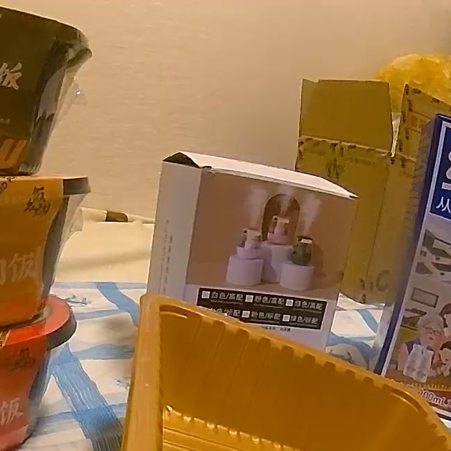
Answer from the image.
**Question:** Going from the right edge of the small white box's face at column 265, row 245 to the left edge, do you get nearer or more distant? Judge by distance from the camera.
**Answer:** Nearer.

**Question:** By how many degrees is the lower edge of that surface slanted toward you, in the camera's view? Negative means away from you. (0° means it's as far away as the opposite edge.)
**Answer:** -11

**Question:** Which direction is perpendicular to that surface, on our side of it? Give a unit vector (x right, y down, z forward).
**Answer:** x=0.29, y=0.14, z=-0.95

